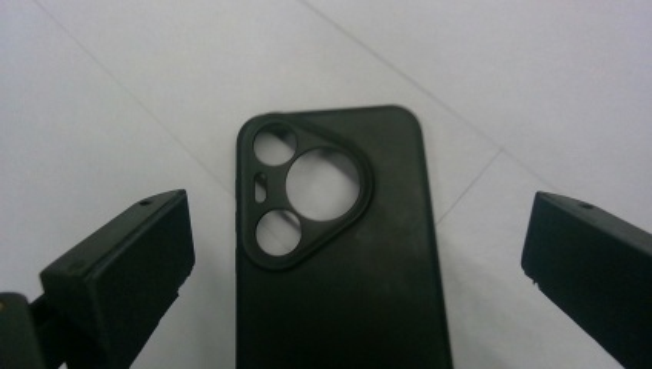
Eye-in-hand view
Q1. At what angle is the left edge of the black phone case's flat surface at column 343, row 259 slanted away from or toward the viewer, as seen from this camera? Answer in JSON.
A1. {"direction": "none", "degrees": 0}

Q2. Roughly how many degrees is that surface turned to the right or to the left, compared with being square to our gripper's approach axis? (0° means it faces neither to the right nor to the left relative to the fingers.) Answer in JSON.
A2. {"direction": "left", "degrees": 4}

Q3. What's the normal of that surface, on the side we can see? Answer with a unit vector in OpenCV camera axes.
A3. [-0.05, -0.20, -0.98]

